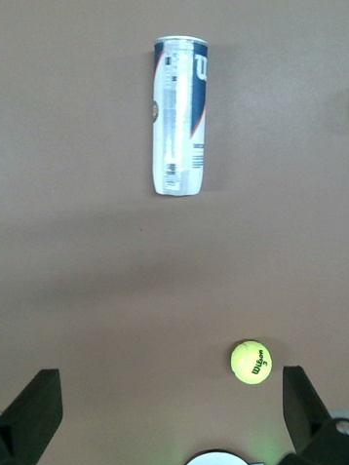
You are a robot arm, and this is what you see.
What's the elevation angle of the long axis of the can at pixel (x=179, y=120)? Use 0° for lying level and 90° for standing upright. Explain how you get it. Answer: Ends: upper (x=179, y=36); lower (x=179, y=195)
Axis, lower to upper (right, down, forward): [0.00, -0.96, -0.28]
Up: [-0.09, 0.22, -0.97]
Result: 3°
